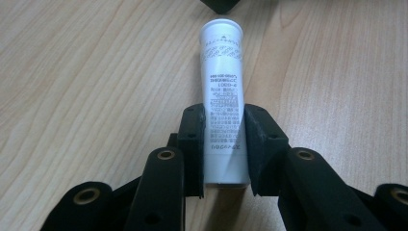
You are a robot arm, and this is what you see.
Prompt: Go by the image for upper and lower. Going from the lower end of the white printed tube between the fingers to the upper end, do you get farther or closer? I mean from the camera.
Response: farther

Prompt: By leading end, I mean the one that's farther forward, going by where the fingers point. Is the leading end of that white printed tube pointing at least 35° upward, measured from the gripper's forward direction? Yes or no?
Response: yes

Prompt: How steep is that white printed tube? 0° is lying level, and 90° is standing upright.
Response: 6°

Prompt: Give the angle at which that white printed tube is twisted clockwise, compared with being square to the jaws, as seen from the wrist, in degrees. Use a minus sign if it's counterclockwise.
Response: -1

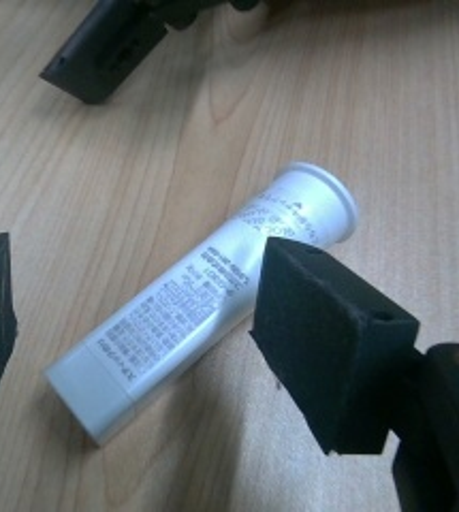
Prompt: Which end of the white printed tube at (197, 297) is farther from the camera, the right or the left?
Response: right

